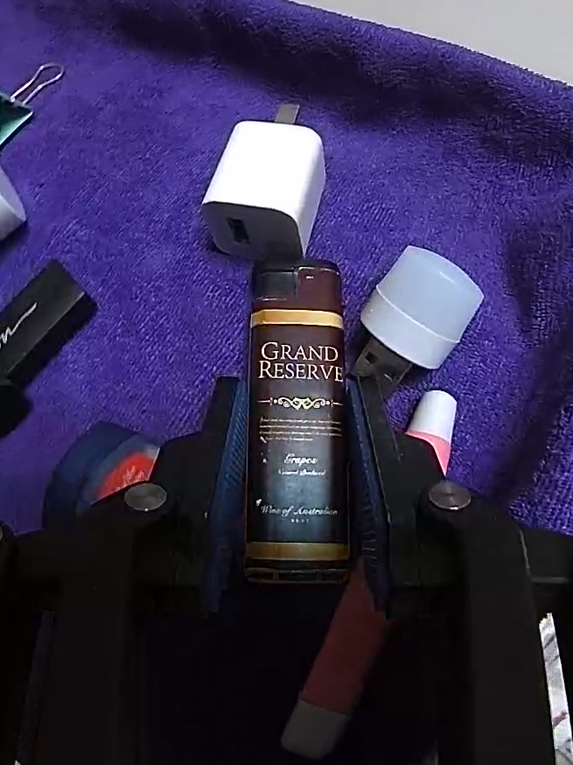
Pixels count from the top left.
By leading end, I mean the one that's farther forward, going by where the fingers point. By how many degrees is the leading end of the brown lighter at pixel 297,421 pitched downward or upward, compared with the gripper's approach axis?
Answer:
43° upward.
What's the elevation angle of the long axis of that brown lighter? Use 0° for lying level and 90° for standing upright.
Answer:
0°.
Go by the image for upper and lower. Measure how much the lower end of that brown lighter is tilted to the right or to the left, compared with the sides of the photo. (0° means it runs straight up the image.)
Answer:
0°.
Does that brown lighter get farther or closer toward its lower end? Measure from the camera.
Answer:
Closer.
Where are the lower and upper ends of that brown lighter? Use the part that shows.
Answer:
298,582 and 296,259
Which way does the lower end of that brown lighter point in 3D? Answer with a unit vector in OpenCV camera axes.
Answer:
[0.00, 0.95, -0.32]
